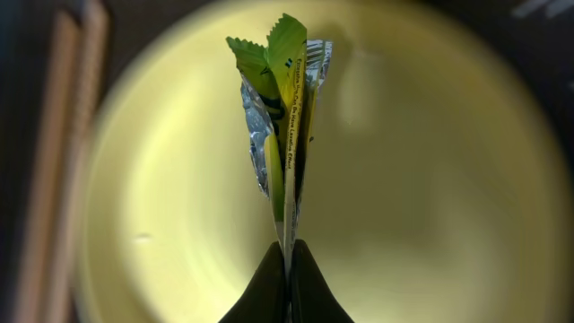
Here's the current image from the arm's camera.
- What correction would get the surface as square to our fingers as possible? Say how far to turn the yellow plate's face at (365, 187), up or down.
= turn it down by 33°
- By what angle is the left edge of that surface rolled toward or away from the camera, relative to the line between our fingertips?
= away from the camera by 5°
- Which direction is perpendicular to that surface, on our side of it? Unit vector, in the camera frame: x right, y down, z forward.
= (-0.08, -0.14, -0.99)
